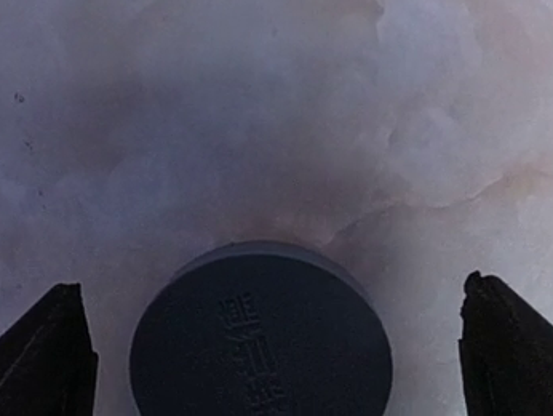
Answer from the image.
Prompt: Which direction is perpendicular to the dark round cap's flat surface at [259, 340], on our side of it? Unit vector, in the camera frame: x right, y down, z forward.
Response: x=0.00, y=0.05, z=-1.00

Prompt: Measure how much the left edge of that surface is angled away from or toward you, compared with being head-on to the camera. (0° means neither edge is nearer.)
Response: 2° away

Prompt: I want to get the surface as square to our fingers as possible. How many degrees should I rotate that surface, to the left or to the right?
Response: 0°

